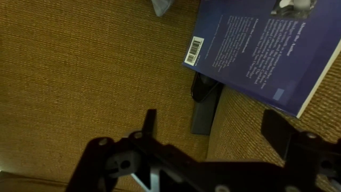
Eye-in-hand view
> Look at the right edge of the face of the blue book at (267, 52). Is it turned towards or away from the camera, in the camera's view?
towards
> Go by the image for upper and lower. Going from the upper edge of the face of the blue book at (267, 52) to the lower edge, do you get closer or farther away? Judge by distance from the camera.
closer
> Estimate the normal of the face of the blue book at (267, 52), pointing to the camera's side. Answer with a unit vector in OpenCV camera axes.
x=-0.78, y=-0.17, z=-0.60
